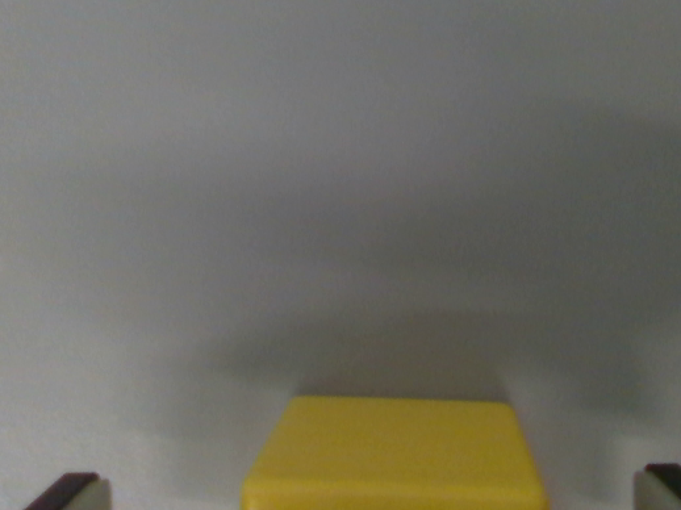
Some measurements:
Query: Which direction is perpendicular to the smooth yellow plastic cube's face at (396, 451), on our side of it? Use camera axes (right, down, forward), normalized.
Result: (0.01, -0.99, -0.13)
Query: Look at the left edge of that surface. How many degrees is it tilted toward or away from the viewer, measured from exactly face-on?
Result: Toward the viewer by 3°
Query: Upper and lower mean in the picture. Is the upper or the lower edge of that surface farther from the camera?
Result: The upper edge
